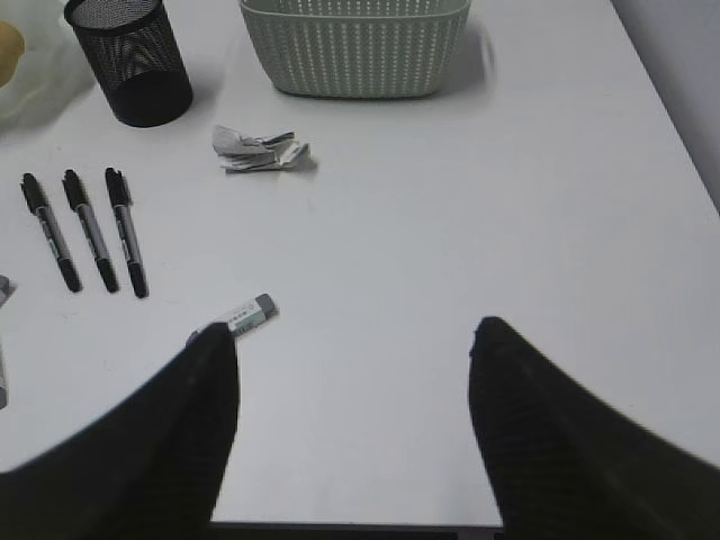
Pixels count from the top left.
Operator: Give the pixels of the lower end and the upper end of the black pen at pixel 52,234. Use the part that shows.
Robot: 78,291 and 25,174
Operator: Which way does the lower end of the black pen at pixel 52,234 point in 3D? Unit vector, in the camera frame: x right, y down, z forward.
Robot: x=0.56, y=0.68, z=-0.47
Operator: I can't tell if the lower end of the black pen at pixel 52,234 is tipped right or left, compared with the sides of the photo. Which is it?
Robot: Right.
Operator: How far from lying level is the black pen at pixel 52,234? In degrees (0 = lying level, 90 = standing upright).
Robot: 1°.
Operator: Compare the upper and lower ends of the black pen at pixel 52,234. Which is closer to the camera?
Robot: Lower.
